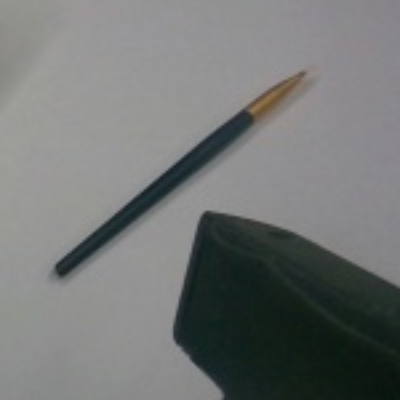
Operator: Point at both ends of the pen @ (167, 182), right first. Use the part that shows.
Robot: (303, 71) and (55, 273)
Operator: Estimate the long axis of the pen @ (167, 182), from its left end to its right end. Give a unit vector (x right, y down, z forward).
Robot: (0.57, -0.54, 0.62)
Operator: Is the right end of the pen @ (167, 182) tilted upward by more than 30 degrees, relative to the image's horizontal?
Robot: Yes
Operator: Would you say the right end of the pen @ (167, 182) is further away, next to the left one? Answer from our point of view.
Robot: Yes
